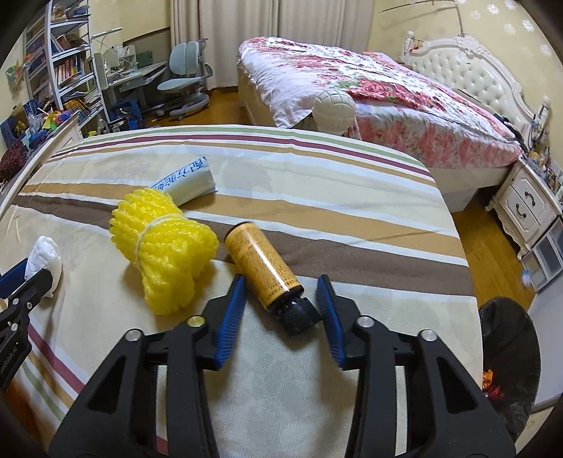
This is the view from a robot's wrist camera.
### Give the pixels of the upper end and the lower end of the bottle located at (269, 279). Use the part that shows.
(233, 226) and (307, 330)

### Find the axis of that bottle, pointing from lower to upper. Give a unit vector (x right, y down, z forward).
[-0.57, -0.70, 0.44]

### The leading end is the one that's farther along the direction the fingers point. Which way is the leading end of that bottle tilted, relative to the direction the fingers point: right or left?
Left

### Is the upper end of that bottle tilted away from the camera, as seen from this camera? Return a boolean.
True

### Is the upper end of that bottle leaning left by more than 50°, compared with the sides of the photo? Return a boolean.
False

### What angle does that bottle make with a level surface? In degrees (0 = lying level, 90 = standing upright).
4°

